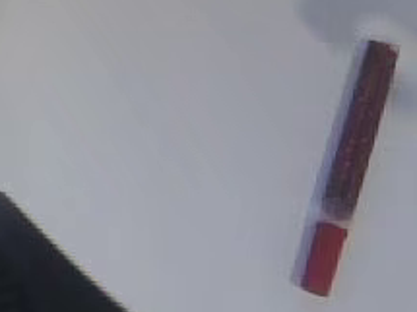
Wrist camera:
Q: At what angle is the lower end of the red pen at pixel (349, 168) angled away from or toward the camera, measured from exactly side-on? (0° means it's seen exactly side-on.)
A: toward by 16°
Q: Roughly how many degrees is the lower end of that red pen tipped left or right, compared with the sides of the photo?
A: left by 16°
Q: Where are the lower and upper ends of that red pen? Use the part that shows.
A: (313, 293) and (385, 43)
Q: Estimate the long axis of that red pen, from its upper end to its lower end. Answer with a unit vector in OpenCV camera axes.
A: [-0.30, 0.92, -0.24]
